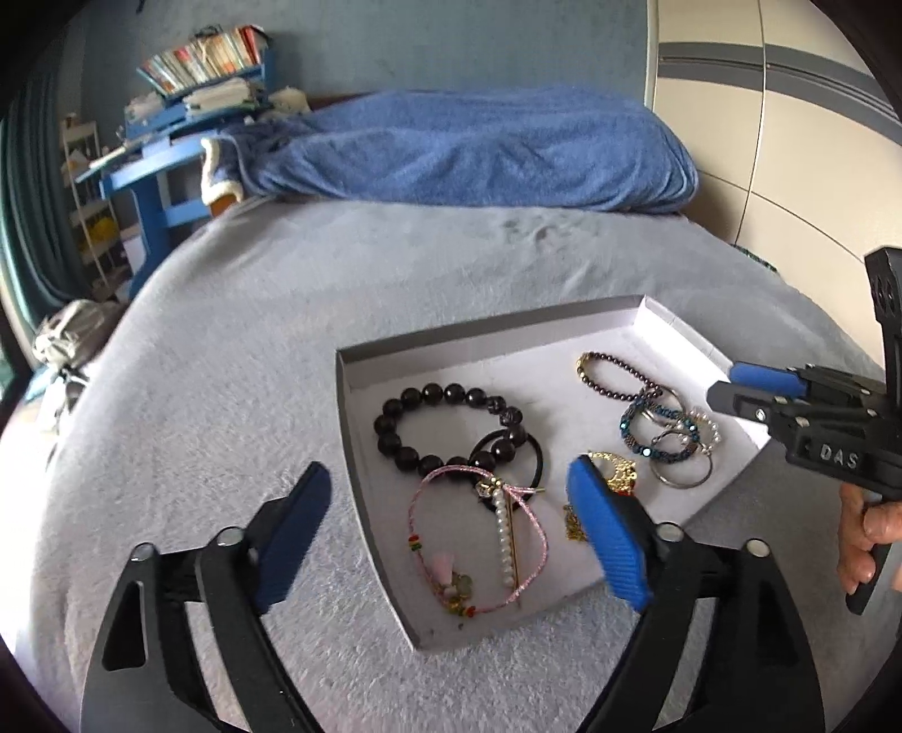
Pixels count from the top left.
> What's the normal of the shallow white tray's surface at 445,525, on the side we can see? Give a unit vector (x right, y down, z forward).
(0.02, -0.77, -0.64)
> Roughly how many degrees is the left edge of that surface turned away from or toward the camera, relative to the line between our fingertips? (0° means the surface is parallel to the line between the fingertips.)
0°
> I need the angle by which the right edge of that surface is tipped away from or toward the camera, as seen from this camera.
0°
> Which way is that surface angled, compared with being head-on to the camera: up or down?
up
